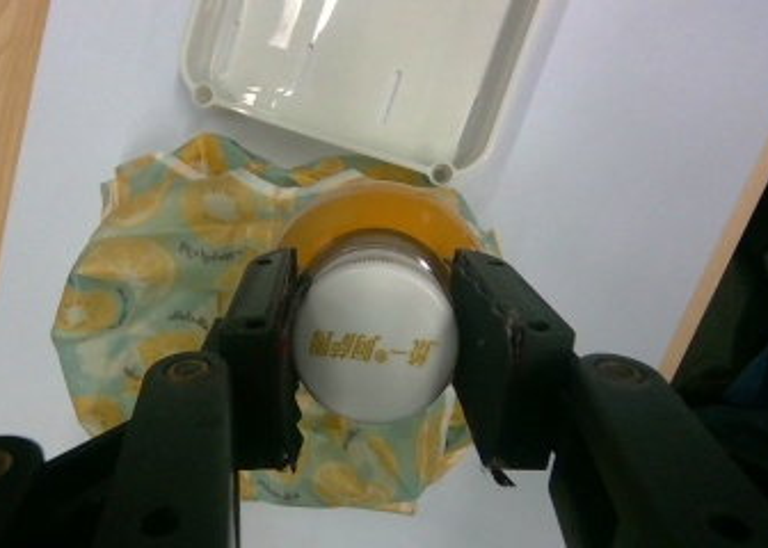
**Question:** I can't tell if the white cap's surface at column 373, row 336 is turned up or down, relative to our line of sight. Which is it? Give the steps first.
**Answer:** Normal (right, down, forward): x=0.06, y=0.20, z=-0.98
Result: down

